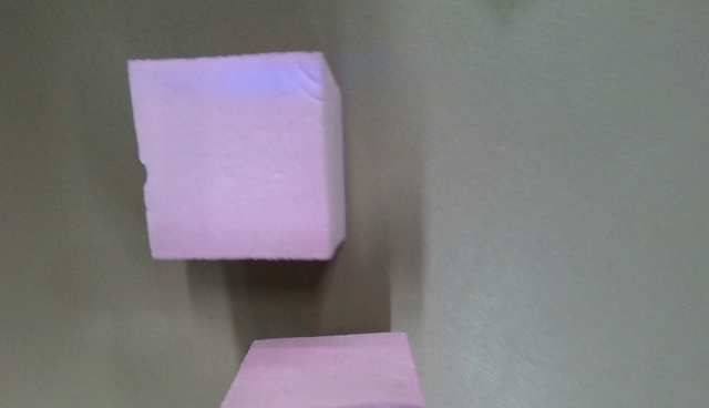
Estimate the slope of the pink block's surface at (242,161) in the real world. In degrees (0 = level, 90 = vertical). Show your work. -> Normal (right, down, forward): [-0.06, 0.04, -1.00]
Up: [-0.07, 0.04, -1.00]
Result: 1°
